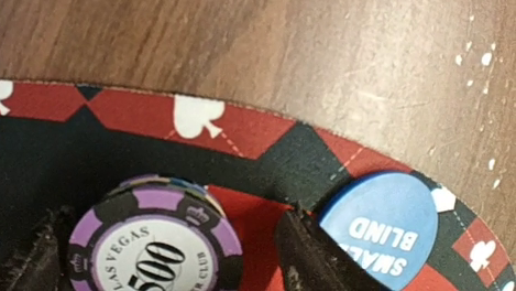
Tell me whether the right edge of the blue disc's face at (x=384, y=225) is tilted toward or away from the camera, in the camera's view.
Away.
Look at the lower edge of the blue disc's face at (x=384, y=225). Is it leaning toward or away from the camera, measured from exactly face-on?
Away.
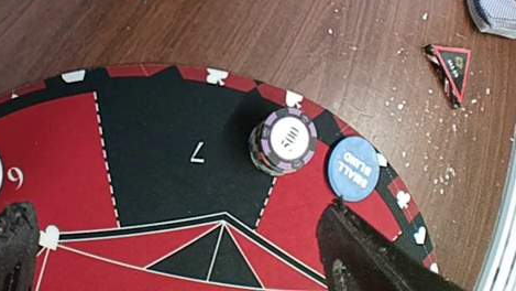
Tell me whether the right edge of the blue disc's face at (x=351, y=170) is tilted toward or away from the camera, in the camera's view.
Away.
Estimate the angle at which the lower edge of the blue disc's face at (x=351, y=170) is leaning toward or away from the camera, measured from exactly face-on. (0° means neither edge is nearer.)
Toward by 1 deg.
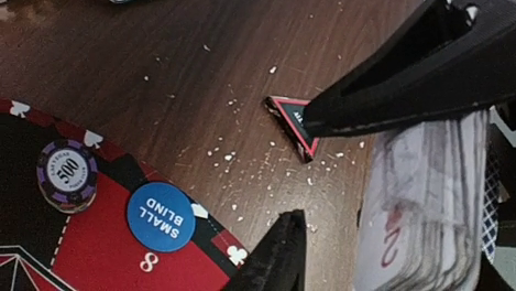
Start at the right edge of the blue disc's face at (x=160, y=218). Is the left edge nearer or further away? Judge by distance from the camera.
Nearer.
